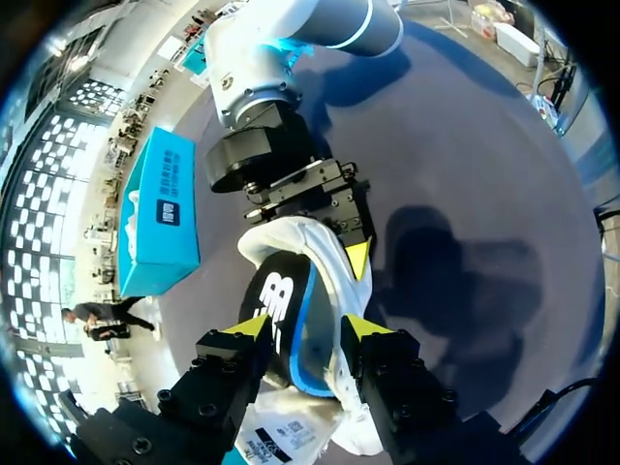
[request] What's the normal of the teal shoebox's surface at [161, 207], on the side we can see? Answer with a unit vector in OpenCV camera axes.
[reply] (0.81, -0.42, -0.41)
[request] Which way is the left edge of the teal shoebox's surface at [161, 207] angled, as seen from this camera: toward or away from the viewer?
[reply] Toward the viewer
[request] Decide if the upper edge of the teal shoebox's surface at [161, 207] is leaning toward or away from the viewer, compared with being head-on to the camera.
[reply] Away from the viewer
